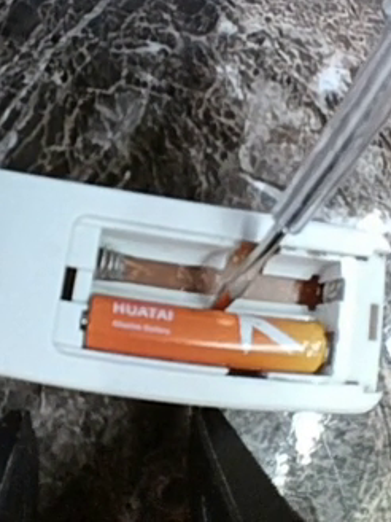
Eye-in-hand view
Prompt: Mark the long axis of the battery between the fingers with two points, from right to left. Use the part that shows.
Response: column 328, row 351 and column 87, row 320

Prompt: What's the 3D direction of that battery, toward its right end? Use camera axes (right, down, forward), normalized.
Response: (0.97, 0.16, 0.19)

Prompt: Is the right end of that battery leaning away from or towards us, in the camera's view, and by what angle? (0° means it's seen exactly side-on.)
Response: 14 degrees away

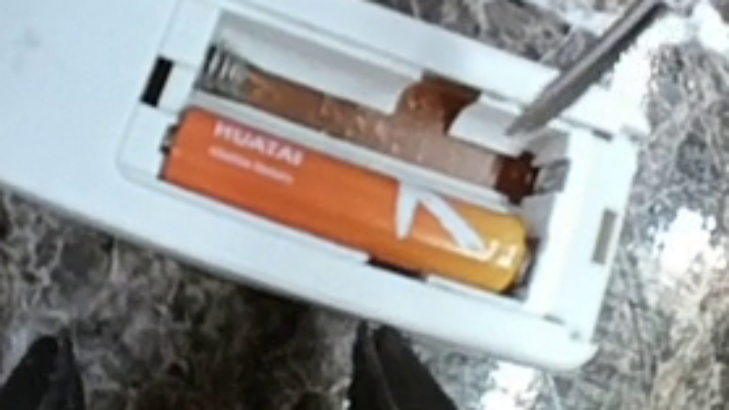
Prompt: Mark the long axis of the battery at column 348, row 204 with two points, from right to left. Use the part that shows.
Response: column 526, row 261 and column 171, row 140

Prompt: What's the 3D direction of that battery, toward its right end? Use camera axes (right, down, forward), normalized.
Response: (0.92, 0.33, 0.22)

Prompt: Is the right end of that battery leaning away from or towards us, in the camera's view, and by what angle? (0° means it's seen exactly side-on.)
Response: 12 degrees away

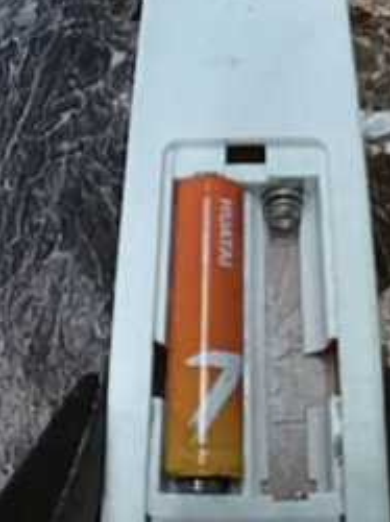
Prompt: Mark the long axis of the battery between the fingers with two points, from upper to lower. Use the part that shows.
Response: column 207, row 176 and column 201, row 491

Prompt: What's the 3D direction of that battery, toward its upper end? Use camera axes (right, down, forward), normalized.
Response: (0.03, -0.95, 0.32)

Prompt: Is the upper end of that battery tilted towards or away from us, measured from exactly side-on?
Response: Away

